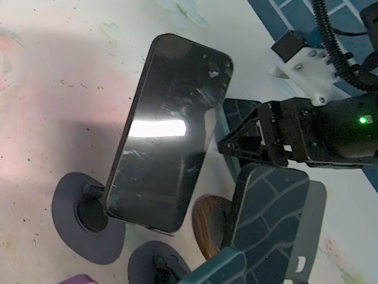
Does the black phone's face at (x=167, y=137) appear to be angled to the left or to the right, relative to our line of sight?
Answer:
right
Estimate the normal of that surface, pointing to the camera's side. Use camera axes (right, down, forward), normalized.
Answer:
[0.59, 0.14, -0.79]
